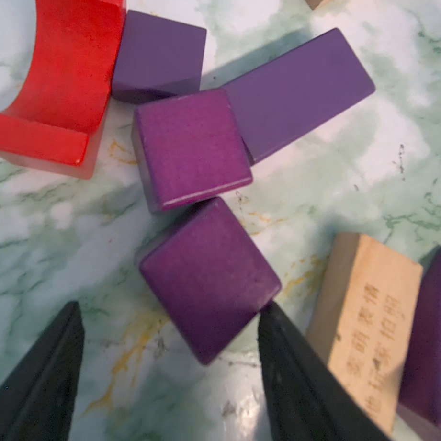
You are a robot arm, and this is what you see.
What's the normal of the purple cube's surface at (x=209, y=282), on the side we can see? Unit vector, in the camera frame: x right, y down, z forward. (0.26, 0.05, -0.96)
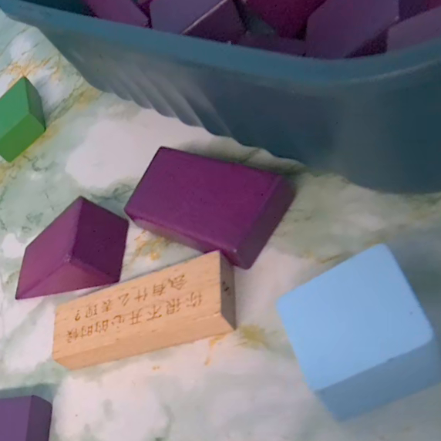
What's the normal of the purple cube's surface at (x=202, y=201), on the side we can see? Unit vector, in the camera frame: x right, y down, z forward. (-0.37, -0.52, -0.77)
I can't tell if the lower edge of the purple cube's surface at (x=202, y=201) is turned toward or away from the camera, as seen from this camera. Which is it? Toward the camera.
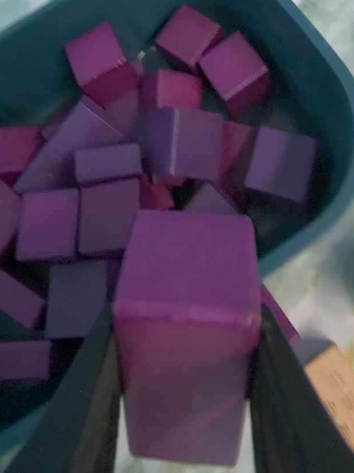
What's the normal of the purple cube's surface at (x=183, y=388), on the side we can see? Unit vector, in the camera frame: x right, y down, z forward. (-0.08, 0.66, -0.75)
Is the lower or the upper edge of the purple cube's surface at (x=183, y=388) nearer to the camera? The upper edge.
